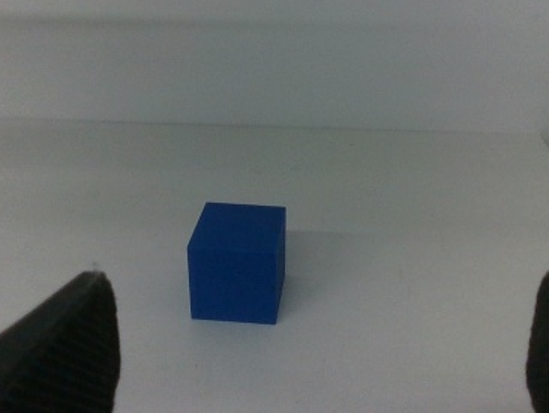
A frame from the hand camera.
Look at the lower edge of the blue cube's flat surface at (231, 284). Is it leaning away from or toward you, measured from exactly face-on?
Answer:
away
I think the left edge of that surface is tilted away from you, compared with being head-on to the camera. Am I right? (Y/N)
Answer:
Y
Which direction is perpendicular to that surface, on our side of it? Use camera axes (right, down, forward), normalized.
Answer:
(-0.12, 0.55, -0.83)
